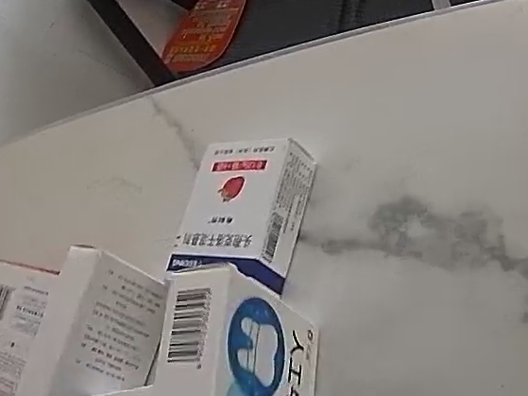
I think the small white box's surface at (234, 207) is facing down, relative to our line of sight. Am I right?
No.
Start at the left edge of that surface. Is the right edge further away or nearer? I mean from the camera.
Nearer.
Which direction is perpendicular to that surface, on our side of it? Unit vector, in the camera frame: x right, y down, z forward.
(-0.55, -0.44, -0.71)
